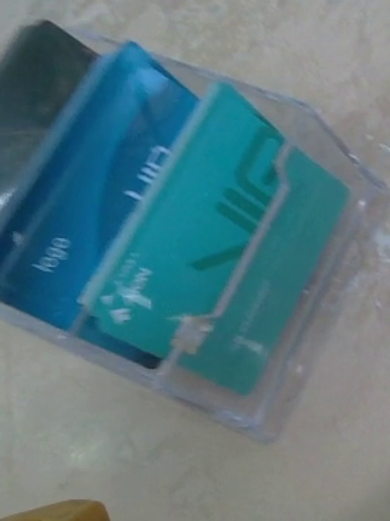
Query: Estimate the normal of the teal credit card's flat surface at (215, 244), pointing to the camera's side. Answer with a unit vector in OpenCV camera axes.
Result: (0.28, -0.04, -0.96)
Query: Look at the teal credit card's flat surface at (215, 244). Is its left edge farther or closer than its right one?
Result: closer
